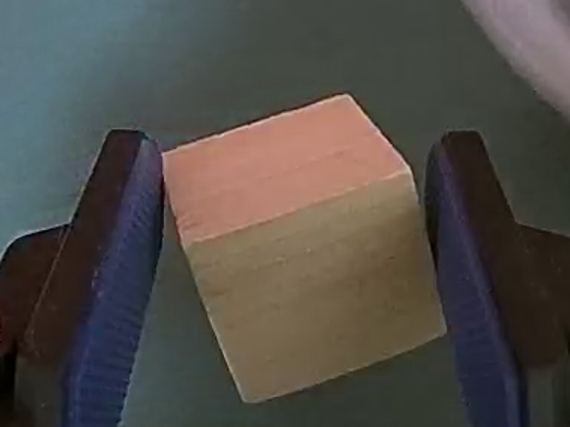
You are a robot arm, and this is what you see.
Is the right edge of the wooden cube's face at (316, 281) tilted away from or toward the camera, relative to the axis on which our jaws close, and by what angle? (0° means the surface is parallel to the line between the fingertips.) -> 11 degrees away from the camera
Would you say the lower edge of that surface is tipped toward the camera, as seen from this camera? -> No
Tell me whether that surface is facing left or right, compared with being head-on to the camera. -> Right
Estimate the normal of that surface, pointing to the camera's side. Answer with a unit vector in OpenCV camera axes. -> x=0.19, y=0.53, z=-0.83
